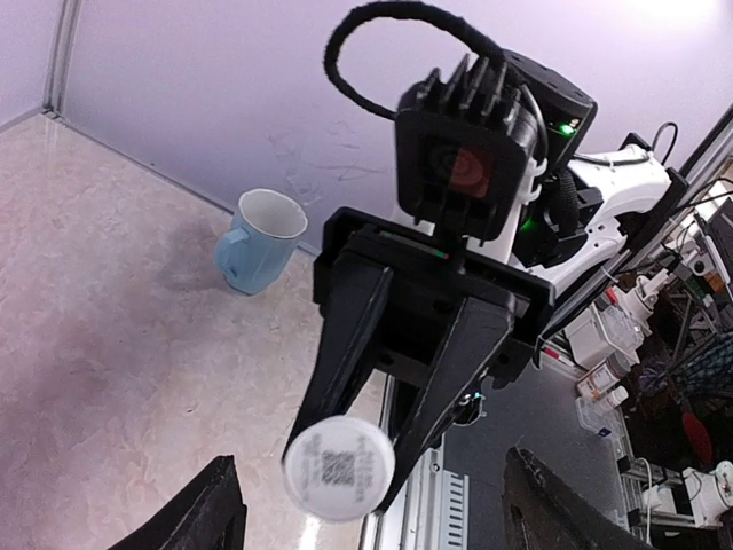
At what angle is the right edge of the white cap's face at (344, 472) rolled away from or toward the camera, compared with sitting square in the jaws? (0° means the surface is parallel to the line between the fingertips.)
1° toward the camera.

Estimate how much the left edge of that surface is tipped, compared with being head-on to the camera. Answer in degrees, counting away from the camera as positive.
5

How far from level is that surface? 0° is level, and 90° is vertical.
40°.

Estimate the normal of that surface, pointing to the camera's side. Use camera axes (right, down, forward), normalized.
x=-0.03, y=-0.34, z=-0.94

